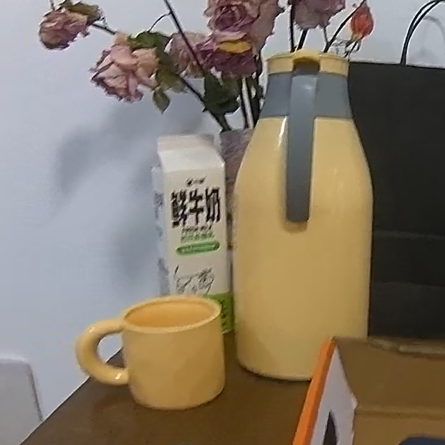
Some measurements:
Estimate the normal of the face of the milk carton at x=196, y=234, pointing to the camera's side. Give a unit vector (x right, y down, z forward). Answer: x=0.24, y=0.12, z=-0.96
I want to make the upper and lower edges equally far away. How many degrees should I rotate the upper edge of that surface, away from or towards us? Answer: Turn it away from us by 8°
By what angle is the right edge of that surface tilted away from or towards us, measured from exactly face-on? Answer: Away from us by 11°
